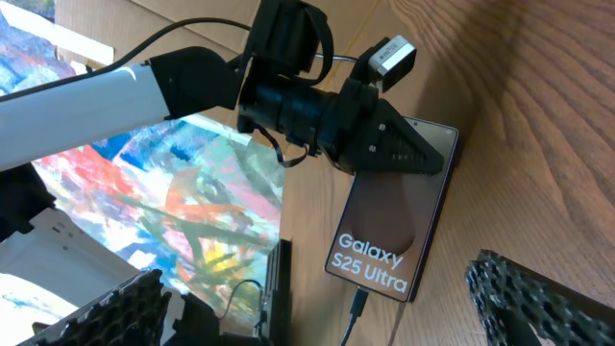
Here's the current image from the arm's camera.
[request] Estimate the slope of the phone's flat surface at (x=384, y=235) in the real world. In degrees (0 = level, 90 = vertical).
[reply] 55 degrees.
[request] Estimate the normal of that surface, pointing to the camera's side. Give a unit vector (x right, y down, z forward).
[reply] [-0.24, -0.17, -0.96]
